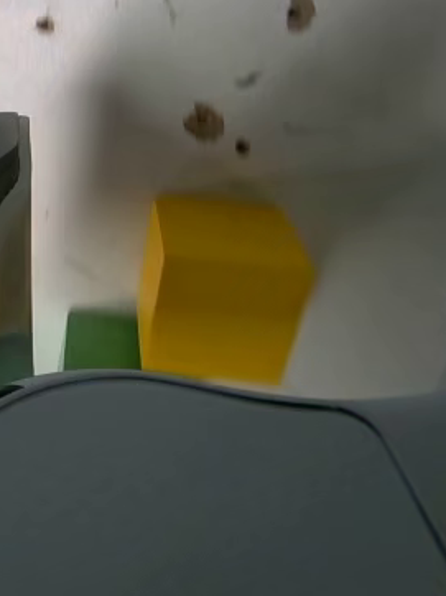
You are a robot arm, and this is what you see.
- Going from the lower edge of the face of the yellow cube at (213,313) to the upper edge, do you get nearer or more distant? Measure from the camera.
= nearer
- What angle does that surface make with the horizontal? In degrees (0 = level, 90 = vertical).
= 4°
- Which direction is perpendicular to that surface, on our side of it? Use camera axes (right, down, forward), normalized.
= (0.12, 0.52, -0.85)
